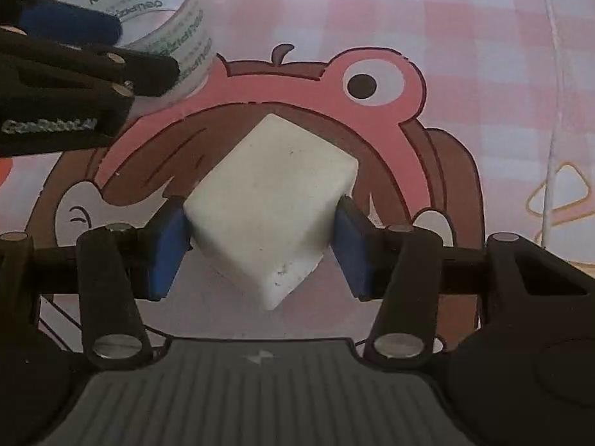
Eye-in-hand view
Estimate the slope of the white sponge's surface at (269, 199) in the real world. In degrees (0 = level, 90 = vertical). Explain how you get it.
Normal (right, down, forward): (-0.05, -0.45, -0.89)
Up: (-0.09, -0.39, -0.92)
Result: 4 deg.

